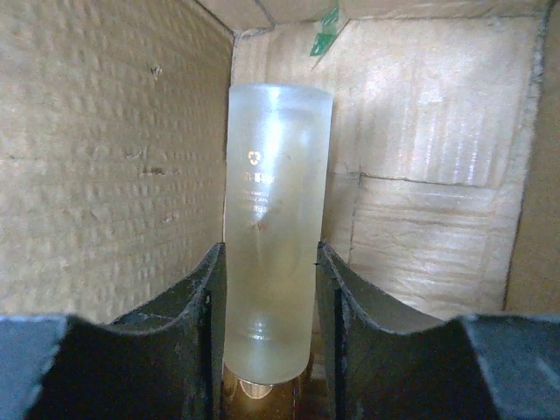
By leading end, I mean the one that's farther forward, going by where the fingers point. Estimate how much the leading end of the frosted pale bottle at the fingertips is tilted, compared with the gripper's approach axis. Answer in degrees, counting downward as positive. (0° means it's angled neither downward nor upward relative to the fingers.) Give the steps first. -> Ends: upper 284,84; lower 264,384
Axis, lower to upper (right, down, forward): [0.07, -1.00, -0.05]
Fingers: [-0.02, -0.77, 0.64]
Result: -42
